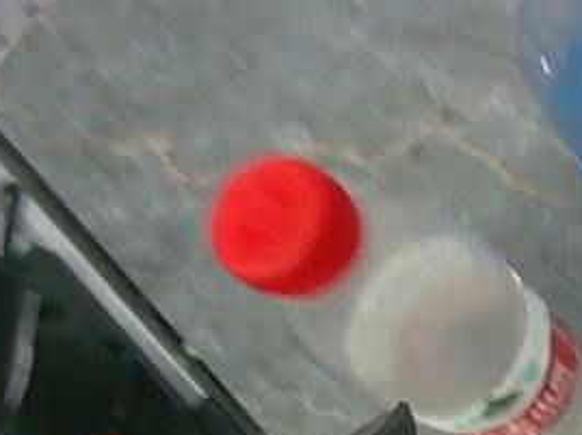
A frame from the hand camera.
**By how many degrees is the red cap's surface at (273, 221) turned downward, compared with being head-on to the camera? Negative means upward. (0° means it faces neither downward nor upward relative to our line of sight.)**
-20

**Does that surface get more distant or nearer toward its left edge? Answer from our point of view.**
more distant

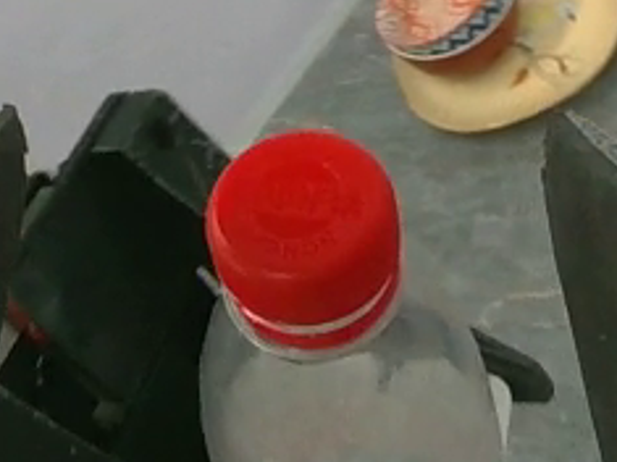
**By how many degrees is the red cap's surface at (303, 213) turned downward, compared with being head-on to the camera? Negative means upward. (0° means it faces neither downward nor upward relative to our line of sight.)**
-33

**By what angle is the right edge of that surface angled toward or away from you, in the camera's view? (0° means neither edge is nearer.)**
4° toward me

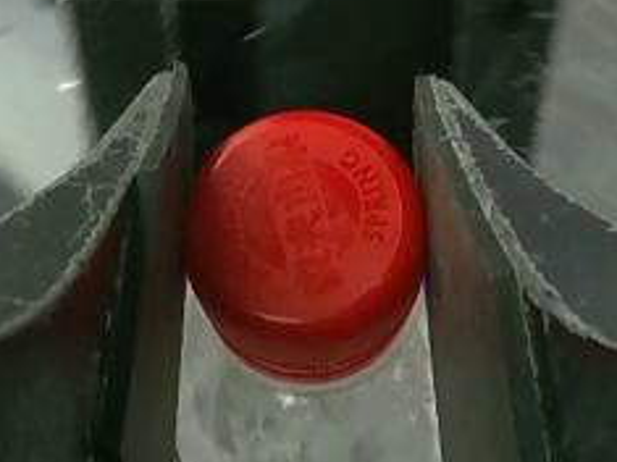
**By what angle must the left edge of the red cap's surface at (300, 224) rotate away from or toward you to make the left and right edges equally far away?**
turn it 5° toward me

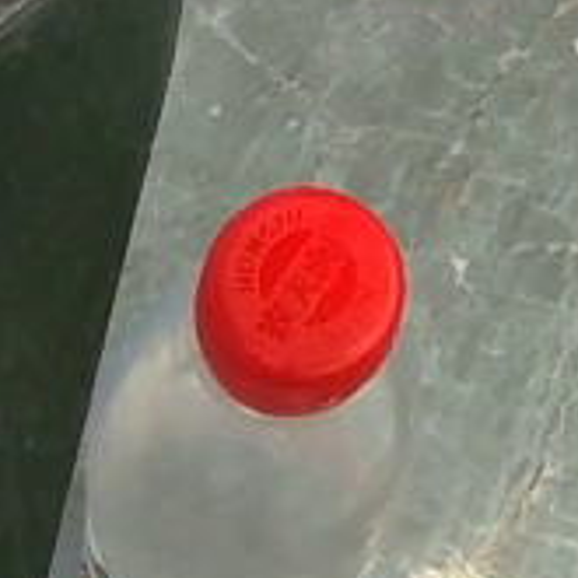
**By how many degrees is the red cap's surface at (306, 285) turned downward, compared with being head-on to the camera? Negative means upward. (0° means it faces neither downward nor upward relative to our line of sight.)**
-11

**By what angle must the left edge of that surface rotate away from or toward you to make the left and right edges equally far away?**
turn it 5° away from me

